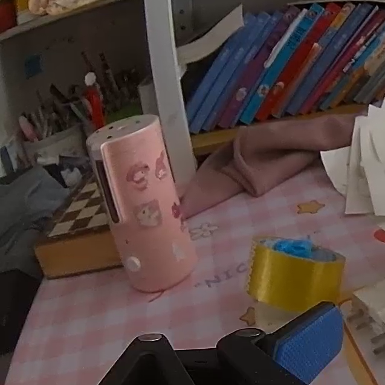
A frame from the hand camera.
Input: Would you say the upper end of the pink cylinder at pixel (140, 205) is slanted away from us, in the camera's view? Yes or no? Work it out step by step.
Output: Ends: upper (118, 120); lower (169, 287)
Axis, lower to upper (right, down, forward): x=-0.25, y=-0.89, z=-0.37
Result: no
